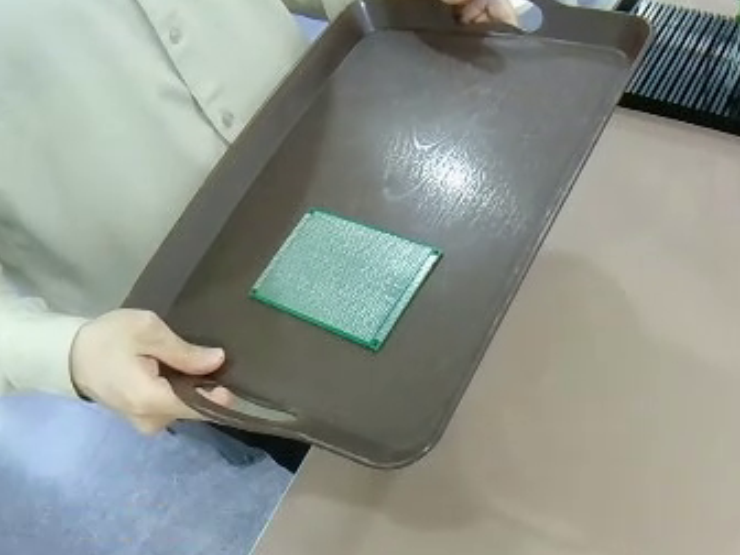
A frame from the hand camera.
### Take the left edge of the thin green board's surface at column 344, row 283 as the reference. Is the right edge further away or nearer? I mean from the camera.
nearer

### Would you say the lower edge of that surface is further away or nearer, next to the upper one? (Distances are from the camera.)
nearer

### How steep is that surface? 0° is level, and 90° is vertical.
4°

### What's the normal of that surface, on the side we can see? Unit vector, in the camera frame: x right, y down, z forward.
(-0.37, -0.55, -0.75)

